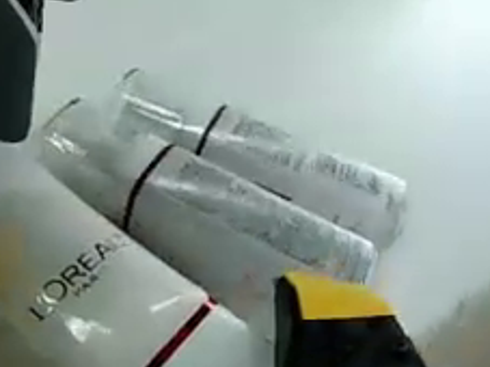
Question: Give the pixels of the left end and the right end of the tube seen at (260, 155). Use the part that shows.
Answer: (114, 90) and (405, 217)

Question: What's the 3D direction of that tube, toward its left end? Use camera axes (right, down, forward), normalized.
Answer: x=-0.91, y=-0.42, z=0.07

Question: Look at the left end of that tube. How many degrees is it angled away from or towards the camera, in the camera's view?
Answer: 4° away

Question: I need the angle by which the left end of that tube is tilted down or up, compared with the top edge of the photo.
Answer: 24° up

